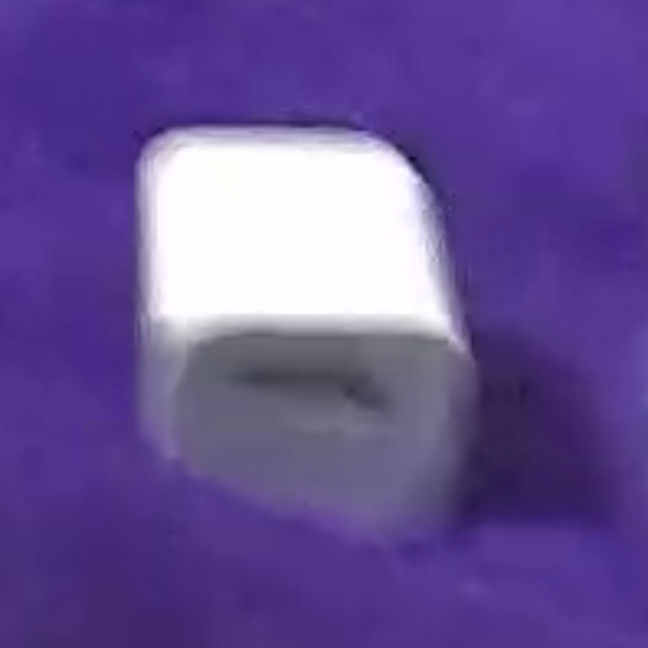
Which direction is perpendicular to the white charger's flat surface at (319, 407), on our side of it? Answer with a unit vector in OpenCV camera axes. (0.09, 0.56, -0.82)
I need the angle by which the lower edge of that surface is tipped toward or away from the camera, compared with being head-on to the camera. 37° away
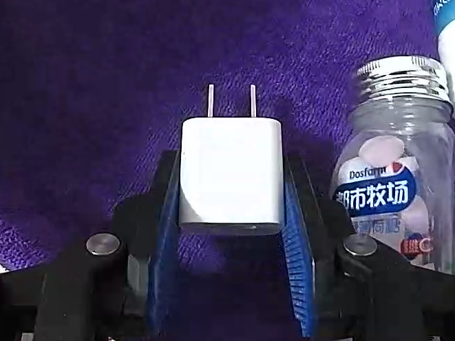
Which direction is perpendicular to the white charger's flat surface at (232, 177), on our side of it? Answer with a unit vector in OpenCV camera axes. (-0.04, -0.24, -0.97)
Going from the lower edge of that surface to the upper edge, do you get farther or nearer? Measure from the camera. farther
